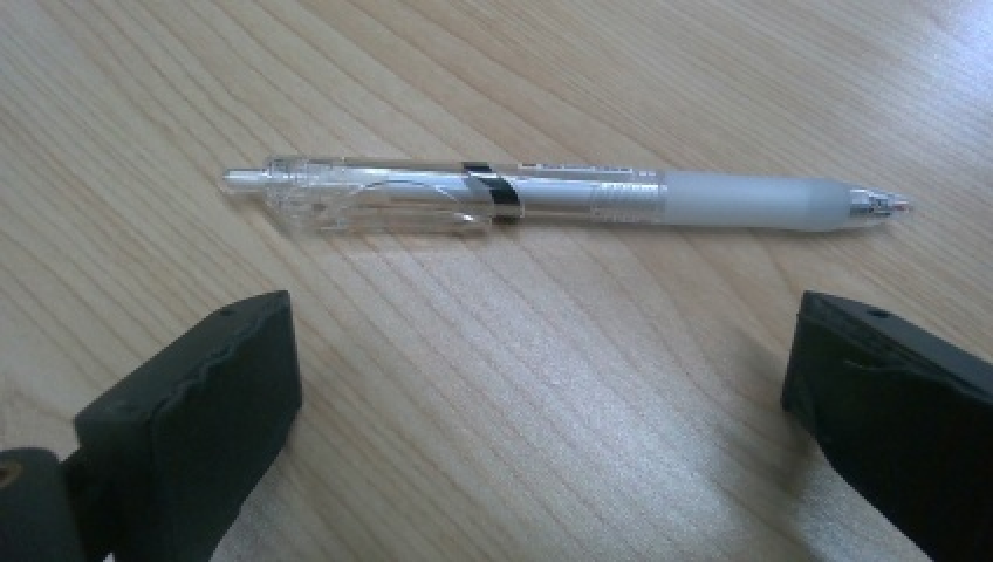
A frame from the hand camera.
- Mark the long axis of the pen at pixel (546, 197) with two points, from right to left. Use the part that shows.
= (911, 199) and (224, 197)
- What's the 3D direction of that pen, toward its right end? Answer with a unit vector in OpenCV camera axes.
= [1.00, 0.01, -0.03]
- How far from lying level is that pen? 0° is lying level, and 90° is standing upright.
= 1 deg.
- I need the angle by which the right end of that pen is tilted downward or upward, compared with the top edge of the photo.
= 0 deg.
